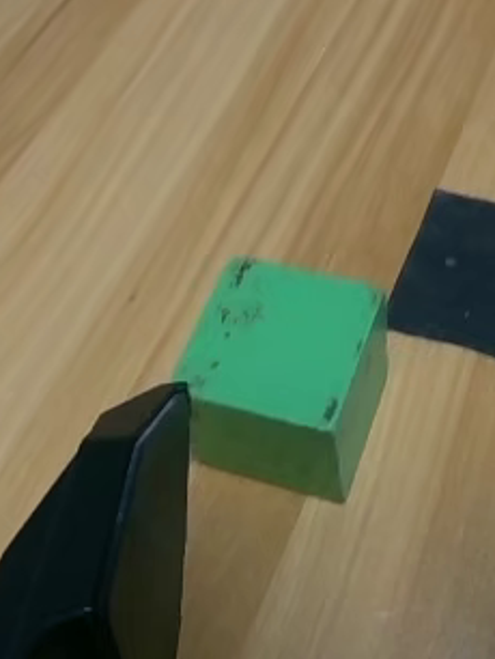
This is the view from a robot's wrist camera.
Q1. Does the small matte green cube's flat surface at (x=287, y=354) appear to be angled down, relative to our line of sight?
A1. no

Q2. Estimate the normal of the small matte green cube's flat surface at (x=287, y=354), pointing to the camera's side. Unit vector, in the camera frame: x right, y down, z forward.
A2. (-0.13, -0.54, -0.83)

